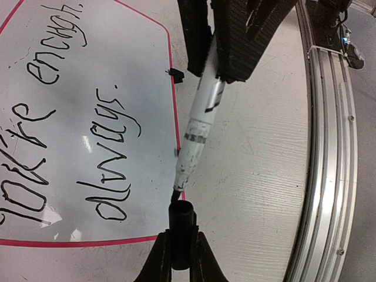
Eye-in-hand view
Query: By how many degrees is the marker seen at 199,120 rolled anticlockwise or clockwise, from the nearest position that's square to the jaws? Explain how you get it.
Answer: Ends: upper 222,37; lower 176,202
Axis, lower to upper (right, down, forward): [0.26, -0.95, -0.16]
Fingers: [-0.02, -0.45, 0.90]
Result: clockwise by 16°
